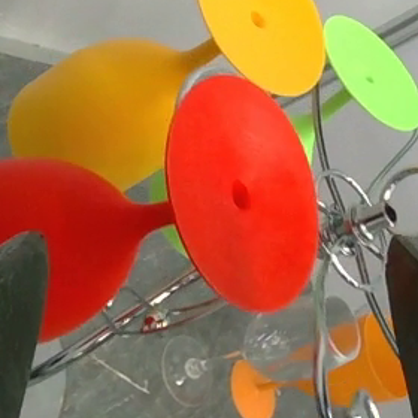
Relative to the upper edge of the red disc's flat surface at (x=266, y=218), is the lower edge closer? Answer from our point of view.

Yes.

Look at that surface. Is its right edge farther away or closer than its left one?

Farther away.

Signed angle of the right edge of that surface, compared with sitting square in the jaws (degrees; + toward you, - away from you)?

-46

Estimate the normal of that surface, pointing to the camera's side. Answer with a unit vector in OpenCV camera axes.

[0.71, -0.18, -0.68]

